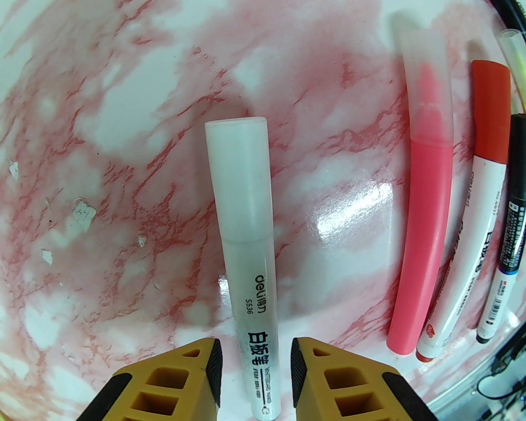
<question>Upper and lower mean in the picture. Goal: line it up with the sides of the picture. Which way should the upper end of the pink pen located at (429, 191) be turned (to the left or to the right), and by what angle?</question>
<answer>Turn it 4° left</answer>
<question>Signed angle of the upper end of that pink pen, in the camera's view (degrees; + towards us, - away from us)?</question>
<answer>25</answer>
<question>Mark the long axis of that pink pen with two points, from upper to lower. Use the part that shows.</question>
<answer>(419, 29) and (395, 353)</answer>
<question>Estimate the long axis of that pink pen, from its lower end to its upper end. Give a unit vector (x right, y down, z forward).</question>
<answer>[-0.12, -0.93, -0.36]</answer>
